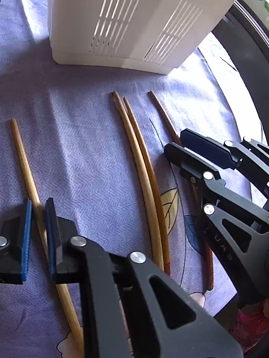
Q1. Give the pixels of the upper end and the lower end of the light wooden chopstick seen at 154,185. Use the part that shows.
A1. 123,97 and 167,276

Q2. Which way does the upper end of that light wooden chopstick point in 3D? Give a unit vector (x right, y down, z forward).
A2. [-0.28, -0.96, 0.00]

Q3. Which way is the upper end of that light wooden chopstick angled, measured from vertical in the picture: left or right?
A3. Left

